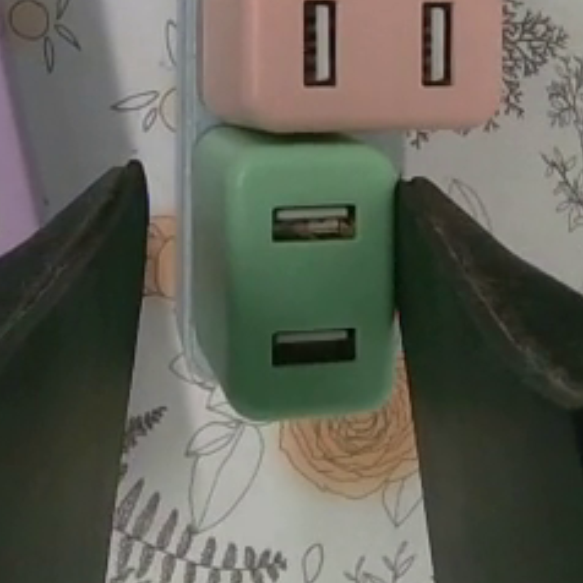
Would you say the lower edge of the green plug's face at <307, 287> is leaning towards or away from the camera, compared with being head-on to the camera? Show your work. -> Normal (right, down, forward): x=0.18, y=0.24, z=-0.95
Result: away from the camera
